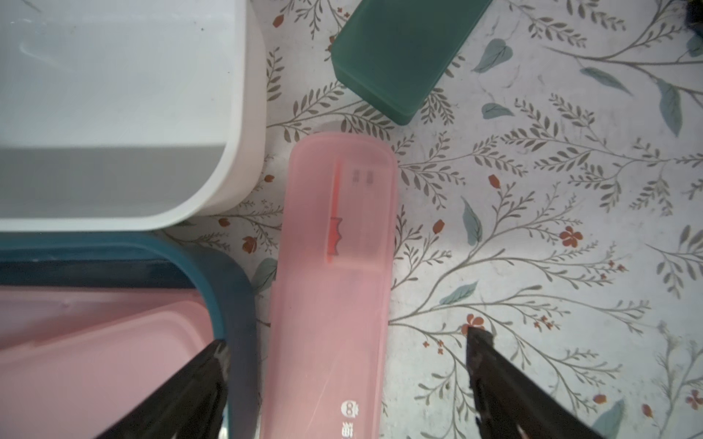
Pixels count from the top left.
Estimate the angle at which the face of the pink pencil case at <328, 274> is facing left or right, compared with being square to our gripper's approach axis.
3° left
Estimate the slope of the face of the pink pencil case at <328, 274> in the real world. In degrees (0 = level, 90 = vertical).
5°
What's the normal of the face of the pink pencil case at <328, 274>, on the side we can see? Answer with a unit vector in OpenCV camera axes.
(-0.03, 0.04, -1.00)
